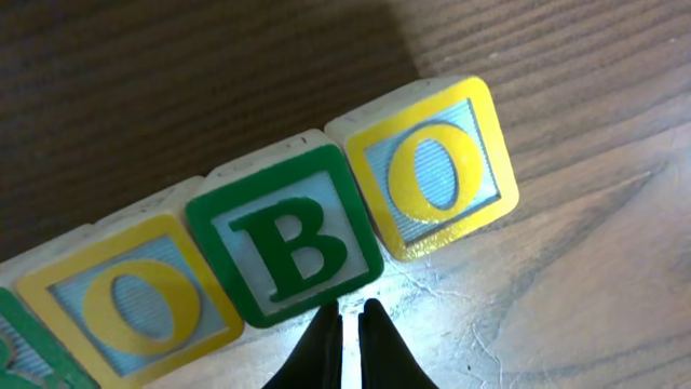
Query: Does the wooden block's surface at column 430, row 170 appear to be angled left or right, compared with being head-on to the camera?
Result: right
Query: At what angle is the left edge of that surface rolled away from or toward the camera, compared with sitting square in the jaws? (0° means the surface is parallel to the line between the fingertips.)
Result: 11° toward
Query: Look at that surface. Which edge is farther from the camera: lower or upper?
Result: lower
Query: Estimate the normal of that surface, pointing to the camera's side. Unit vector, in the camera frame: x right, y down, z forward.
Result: x=0.18, y=0.26, z=-0.95
